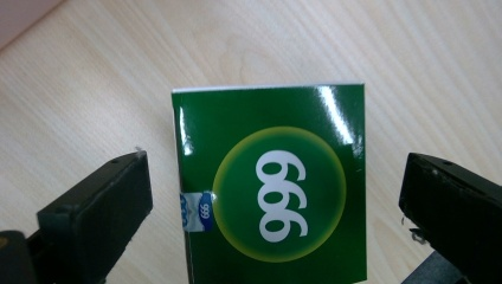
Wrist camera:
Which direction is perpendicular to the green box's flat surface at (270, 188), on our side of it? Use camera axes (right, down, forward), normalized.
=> [0.10, 0.10, -0.99]
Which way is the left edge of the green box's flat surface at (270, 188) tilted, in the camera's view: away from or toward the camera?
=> toward
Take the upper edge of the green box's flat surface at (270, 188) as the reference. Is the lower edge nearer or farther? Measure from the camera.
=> farther
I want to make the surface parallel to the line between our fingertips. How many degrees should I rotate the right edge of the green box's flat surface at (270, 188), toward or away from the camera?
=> turn it toward the camera by 5°
